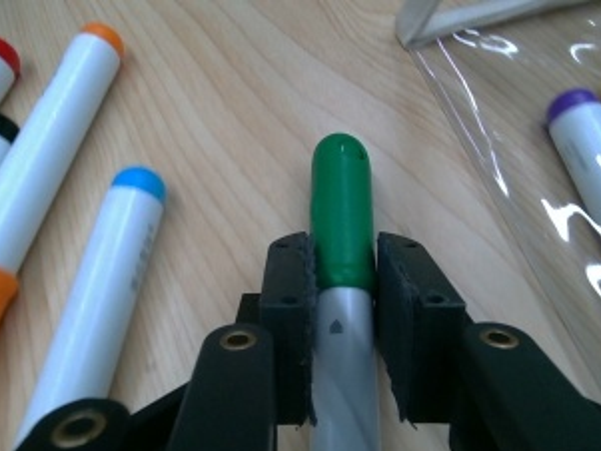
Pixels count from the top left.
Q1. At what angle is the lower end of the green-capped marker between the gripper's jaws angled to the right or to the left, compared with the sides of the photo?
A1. right by 4°

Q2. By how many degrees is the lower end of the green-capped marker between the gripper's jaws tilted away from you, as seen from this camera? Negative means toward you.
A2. -33

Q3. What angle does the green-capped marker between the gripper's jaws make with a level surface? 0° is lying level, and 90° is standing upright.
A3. 1°

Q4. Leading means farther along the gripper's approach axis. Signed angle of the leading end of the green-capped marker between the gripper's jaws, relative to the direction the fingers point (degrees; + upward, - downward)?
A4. 44

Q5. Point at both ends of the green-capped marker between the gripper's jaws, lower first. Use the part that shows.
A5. <346, 291> and <335, 134>

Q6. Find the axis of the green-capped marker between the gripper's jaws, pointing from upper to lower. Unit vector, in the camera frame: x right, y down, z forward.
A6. x=0.01, y=0.87, z=-0.50

